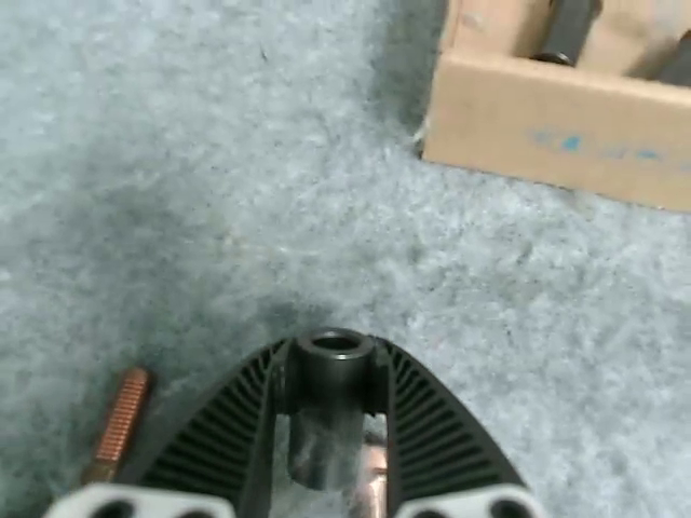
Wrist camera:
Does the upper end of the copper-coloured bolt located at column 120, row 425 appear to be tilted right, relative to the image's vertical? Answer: Yes.
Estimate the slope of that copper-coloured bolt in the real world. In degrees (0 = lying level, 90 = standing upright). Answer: 2 deg.
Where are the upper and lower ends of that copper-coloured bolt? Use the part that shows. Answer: column 142, row 369 and column 97, row 486
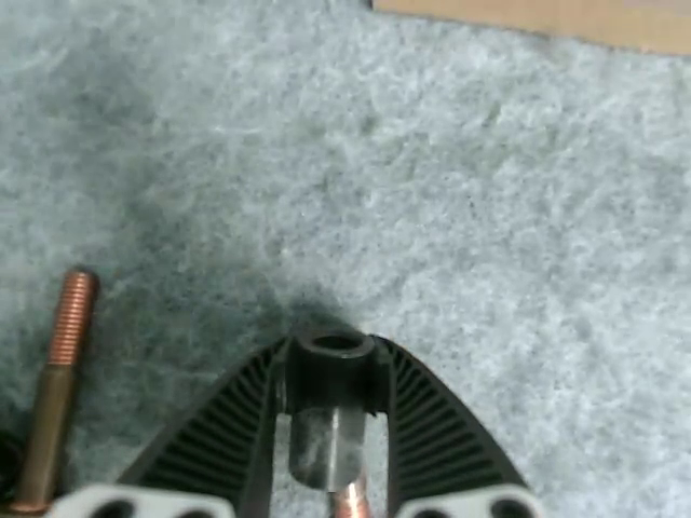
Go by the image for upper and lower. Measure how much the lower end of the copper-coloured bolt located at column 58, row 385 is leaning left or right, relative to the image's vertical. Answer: 12 deg left.
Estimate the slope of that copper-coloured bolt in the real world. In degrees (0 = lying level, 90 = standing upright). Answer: 4 deg.
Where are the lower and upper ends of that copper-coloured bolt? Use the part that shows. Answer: column 31, row 513 and column 84, row 271
